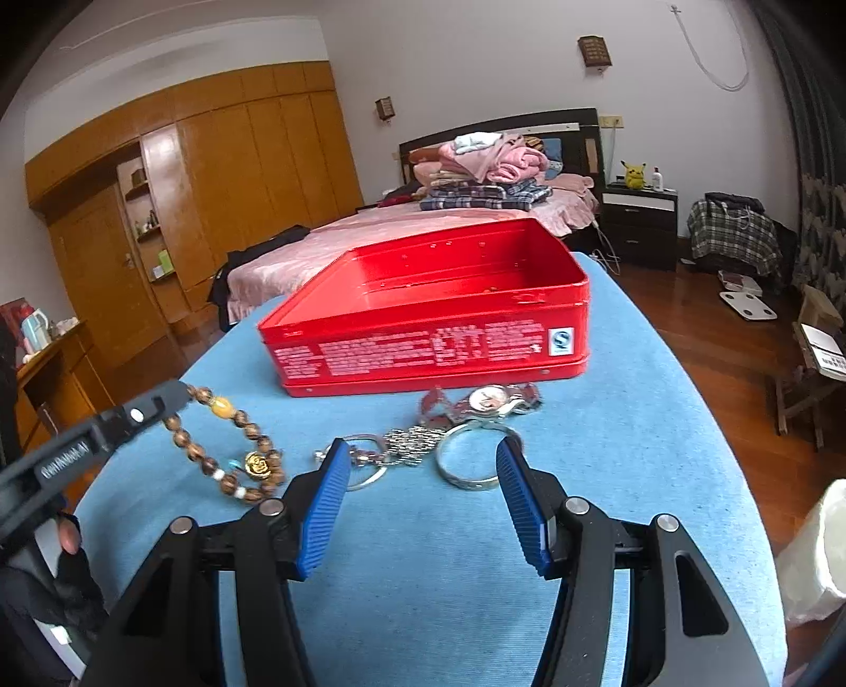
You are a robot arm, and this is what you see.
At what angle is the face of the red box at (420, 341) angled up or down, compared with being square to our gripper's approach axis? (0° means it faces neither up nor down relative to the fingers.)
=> down by 19°
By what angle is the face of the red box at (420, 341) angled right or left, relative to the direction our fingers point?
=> left by 10°
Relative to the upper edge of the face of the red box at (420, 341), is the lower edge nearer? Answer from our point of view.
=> no
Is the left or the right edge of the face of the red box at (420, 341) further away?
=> the left edge
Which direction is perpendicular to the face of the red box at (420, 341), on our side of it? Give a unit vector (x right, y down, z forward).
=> (-0.16, 0.51, -0.85)
